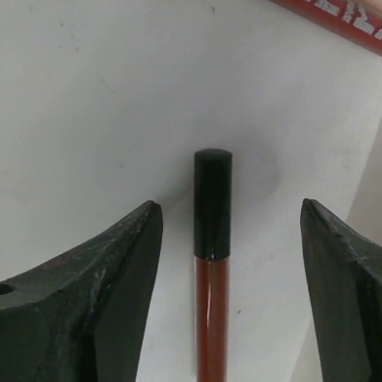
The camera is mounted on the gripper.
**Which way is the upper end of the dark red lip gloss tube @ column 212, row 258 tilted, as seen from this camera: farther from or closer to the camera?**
Closer to the camera

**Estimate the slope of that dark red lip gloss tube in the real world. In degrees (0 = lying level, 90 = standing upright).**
4°

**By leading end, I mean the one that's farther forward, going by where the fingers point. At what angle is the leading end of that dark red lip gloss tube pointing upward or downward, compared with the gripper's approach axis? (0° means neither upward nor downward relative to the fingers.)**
54° upward

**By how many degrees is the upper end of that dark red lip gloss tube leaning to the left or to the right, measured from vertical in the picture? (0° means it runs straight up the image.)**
1° to the right

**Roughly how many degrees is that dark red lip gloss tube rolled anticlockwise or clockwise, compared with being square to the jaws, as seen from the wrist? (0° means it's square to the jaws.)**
2° clockwise

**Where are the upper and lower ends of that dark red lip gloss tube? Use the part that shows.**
column 214, row 149 and column 209, row 381

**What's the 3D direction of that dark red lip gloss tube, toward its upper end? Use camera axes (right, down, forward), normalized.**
x=0.00, y=-0.95, z=-0.32

